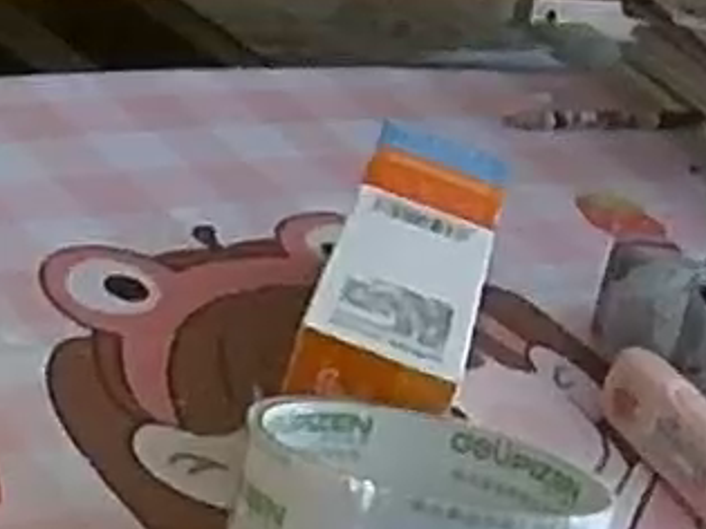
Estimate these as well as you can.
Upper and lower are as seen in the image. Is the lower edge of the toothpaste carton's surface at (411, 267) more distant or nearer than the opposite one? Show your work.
Normal (right, down, forward): (0.28, -0.85, -0.45)
Result: nearer
